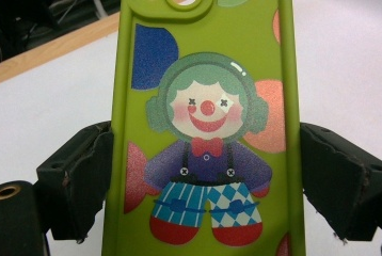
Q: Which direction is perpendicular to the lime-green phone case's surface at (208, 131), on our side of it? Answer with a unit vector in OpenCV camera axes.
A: x=0.02, y=-0.16, z=-0.99
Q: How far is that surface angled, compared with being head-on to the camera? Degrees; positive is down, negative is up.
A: -8
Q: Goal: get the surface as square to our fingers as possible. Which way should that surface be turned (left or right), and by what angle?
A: turn it right by 1 degree
